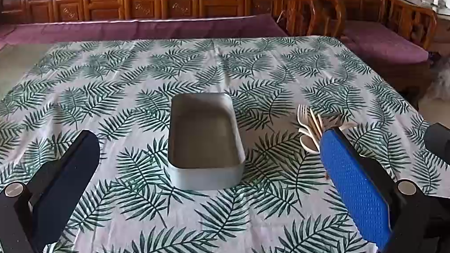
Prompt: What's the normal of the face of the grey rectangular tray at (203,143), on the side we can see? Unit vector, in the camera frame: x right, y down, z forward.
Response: [0.06, -0.76, -0.65]

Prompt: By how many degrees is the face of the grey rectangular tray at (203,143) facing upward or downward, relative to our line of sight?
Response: 46 degrees up

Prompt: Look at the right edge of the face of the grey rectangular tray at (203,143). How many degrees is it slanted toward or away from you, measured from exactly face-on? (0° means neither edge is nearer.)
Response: 1 degree away

